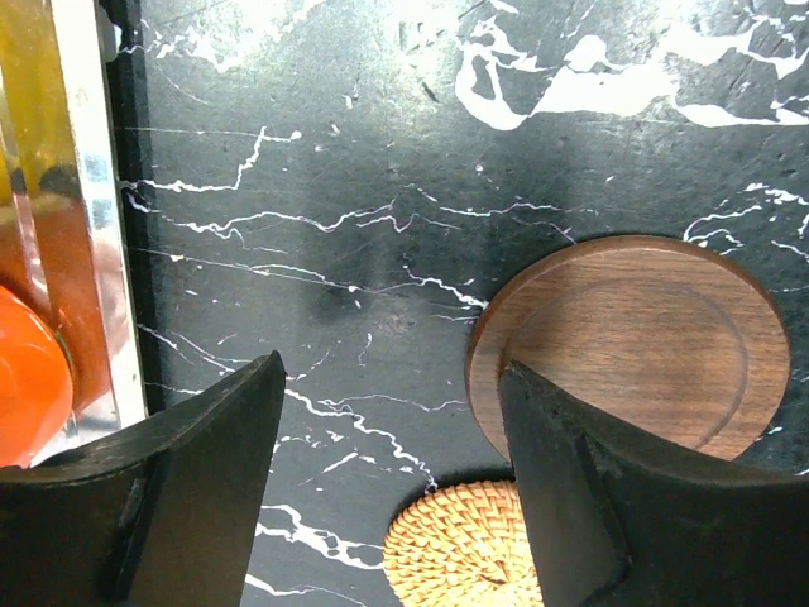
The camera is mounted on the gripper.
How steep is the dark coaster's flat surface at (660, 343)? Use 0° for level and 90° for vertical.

1 degree

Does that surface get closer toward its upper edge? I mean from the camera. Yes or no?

Yes

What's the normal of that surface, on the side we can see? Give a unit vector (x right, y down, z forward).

(-0.16, 0.43, -0.89)

